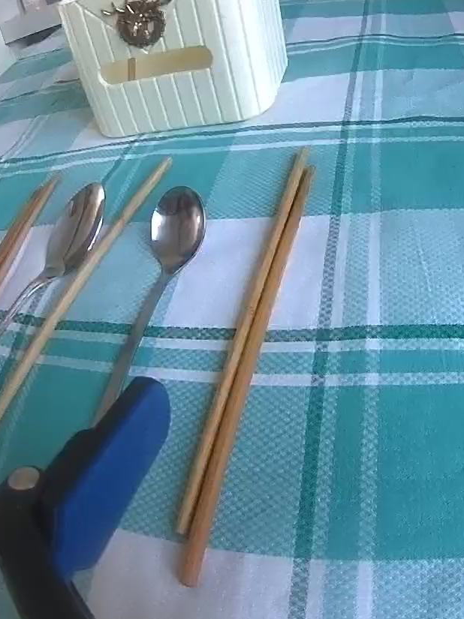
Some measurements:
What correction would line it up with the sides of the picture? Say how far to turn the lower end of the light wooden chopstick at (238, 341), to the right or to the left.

Turn it 18 degrees to the right.

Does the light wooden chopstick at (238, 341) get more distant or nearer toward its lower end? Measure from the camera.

Nearer.

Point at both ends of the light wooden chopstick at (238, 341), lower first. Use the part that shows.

(181, 535) and (307, 148)

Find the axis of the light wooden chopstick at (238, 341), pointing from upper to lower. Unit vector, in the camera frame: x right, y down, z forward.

x=-0.30, y=0.80, z=-0.52

